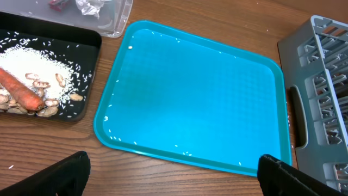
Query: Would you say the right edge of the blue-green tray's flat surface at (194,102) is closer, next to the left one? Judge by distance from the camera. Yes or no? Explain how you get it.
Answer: Normal (right, down, forward): (0.23, -0.36, -0.91)
Result: no
